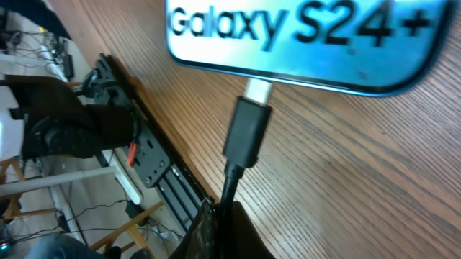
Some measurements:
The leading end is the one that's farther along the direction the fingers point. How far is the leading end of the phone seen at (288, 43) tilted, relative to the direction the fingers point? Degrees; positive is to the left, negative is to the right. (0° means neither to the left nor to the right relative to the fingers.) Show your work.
Ends: left (166, 36); right (439, 54)
Axis, right to left (right, down, forward): [-0.80, -0.26, 0.54]
Fingers: [0.00, -0.42, 0.91]
Result: 53
